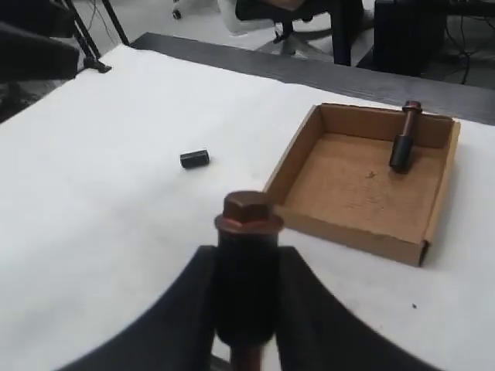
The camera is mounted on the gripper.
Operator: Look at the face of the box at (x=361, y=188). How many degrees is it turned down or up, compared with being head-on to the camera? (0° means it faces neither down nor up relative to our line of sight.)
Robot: 41° up
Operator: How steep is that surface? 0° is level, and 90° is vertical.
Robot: 0°
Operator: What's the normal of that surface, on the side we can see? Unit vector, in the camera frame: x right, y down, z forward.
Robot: x=-0.21, y=-0.66, z=-0.72
